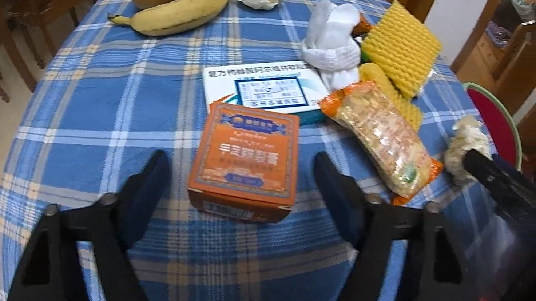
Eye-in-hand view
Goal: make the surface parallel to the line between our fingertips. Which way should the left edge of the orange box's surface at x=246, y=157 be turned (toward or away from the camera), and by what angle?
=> turn it away from the camera by 5 degrees
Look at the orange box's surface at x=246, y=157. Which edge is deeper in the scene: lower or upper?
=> the upper edge
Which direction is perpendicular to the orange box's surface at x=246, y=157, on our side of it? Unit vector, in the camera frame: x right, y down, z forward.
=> (0.19, -0.43, -0.88)
